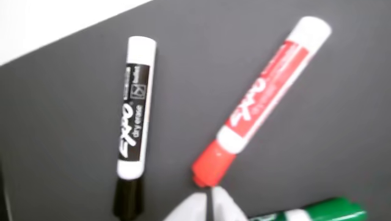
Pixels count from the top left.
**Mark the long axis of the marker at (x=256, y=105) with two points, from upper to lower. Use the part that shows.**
(x=321, y=20) and (x=197, y=184)

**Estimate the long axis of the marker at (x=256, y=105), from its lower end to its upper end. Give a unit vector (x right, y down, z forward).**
(0.59, -0.80, -0.11)

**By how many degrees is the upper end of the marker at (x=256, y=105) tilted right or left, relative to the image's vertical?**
37° right

